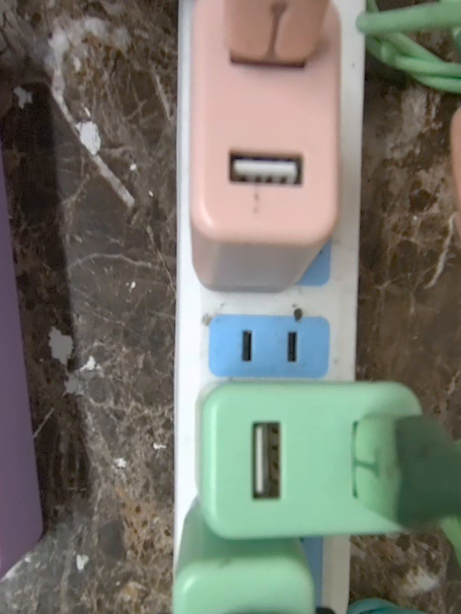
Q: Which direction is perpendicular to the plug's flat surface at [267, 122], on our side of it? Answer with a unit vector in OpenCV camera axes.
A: x=0.06, y=-0.13, z=-0.99
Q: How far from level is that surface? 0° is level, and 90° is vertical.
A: 1°.
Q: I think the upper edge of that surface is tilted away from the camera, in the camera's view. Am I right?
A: Yes.
